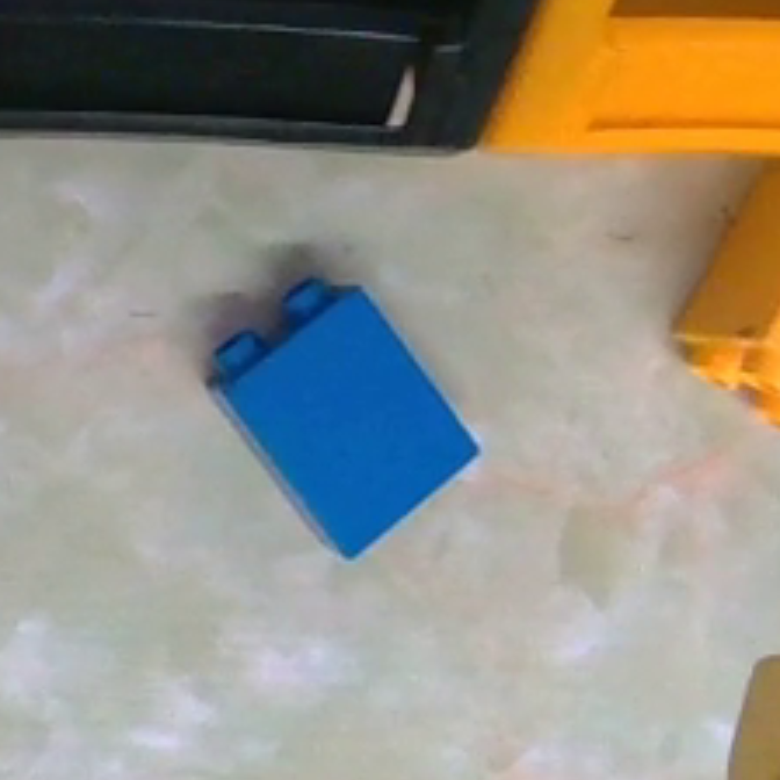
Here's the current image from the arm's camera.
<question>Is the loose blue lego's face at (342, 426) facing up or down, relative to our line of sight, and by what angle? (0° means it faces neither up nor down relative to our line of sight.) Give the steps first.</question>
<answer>Normal (right, down, forward): (0.31, 0.08, -0.95)
Result: Down by 6 degrees.</answer>
